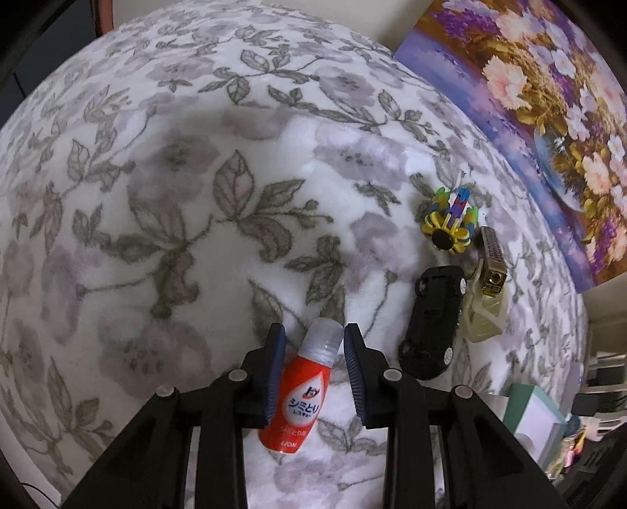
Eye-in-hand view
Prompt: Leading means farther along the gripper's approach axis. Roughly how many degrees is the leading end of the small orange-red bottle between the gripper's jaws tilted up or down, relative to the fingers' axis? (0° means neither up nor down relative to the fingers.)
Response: 50° up.

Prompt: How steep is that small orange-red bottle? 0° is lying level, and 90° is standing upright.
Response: 7°.

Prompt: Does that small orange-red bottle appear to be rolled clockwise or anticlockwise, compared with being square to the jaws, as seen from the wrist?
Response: Clockwise.

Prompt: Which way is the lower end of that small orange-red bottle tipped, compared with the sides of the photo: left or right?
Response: Left.

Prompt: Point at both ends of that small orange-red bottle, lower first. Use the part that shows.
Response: column 278, row 454 and column 329, row 317

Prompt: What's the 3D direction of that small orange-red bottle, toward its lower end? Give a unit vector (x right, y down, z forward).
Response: [-0.33, 0.83, -0.46]

